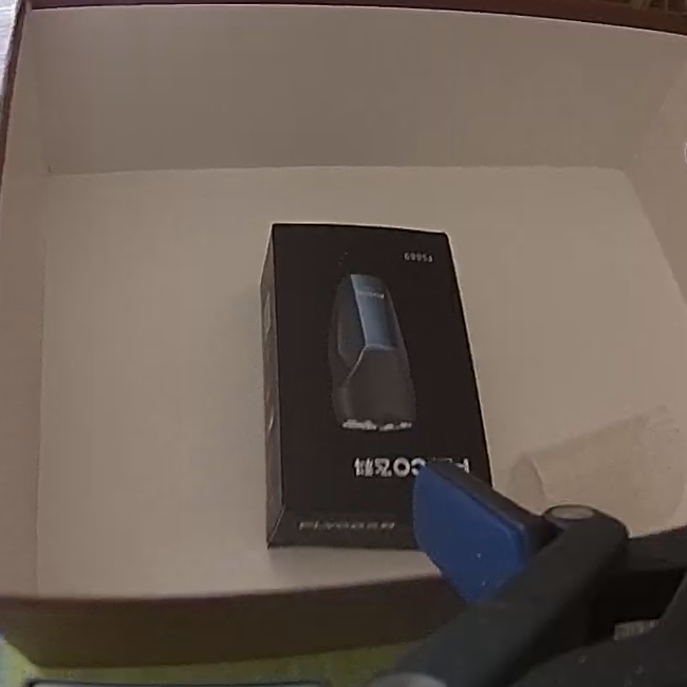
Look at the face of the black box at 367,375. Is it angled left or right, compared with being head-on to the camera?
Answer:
right
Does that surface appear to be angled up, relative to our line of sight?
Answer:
yes
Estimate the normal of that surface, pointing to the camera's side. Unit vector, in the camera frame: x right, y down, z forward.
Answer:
x=0.21, y=-0.51, z=-0.84
